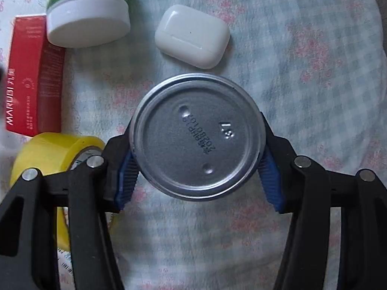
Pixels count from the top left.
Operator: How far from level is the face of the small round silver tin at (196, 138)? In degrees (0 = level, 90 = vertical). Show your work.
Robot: Normal (right, down, forward): (-0.03, 0.27, -0.96)
Up: (0.02, 0.19, -0.98)
Result: 5 degrees
